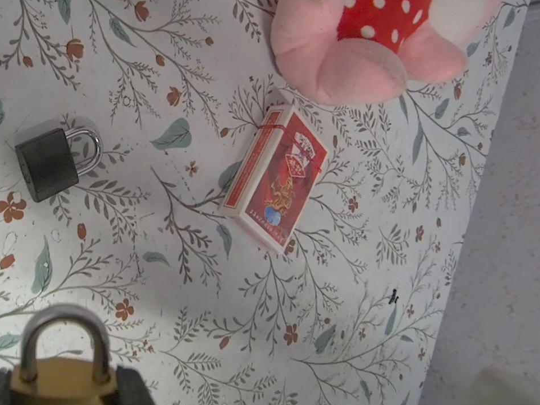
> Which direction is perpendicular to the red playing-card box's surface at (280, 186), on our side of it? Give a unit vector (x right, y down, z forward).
x=0.78, y=0.13, z=-0.61
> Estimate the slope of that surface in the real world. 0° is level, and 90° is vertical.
1 degree
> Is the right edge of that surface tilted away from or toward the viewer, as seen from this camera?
away from the viewer
